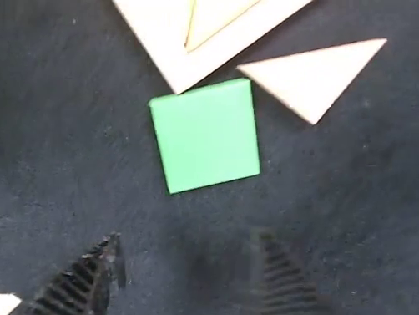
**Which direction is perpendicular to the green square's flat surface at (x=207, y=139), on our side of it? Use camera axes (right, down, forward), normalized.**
x=0.19, y=0.26, z=-0.95

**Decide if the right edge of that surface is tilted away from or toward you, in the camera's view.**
away

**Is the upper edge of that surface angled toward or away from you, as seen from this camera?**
toward

